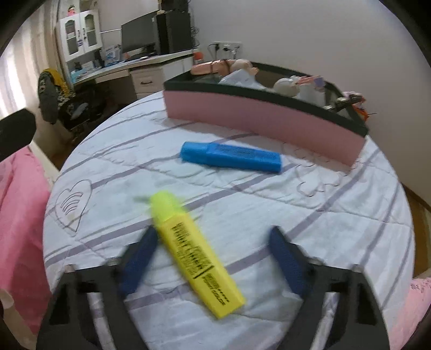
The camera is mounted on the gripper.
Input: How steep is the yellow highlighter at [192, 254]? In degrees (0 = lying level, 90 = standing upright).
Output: 3°
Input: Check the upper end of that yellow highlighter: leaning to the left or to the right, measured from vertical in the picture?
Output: Left
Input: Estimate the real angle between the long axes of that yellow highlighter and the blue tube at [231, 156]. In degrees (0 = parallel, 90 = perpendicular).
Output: 45°
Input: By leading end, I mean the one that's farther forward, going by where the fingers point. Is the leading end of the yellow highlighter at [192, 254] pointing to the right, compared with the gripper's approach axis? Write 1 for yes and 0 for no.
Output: 0
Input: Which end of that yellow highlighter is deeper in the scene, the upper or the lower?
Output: Upper
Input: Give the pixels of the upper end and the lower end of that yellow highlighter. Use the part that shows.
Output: [155, 193] and [234, 310]
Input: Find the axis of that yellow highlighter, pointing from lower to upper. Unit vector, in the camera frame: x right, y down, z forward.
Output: [-0.58, -0.64, 0.51]
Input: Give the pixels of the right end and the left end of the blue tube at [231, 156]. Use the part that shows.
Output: [281, 164] and [180, 151]
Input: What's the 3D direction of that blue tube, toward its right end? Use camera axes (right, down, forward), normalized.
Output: [0.99, 0.13, -0.10]
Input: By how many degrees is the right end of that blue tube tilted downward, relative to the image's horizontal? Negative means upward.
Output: 7
